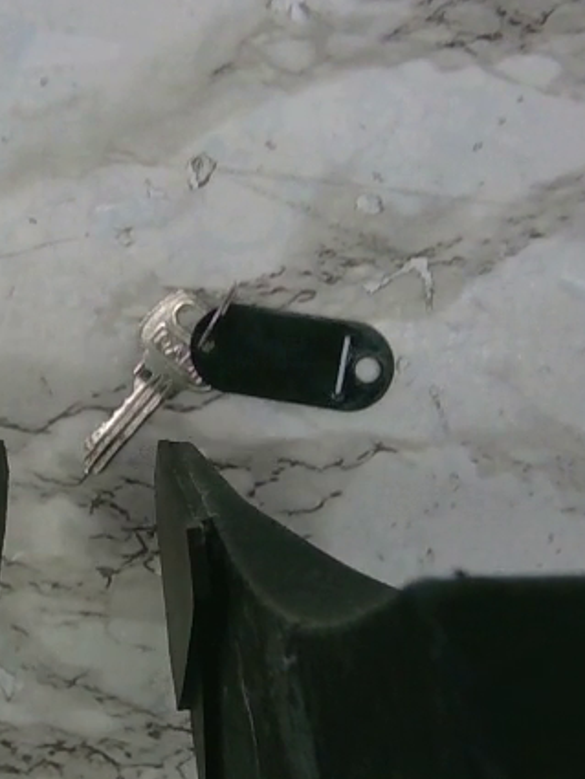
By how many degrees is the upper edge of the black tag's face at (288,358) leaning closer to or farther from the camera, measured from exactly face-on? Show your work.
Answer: Normal (right, down, forward): x=0.06, y=0.08, z=-1.00
Result: Closer by 2°.
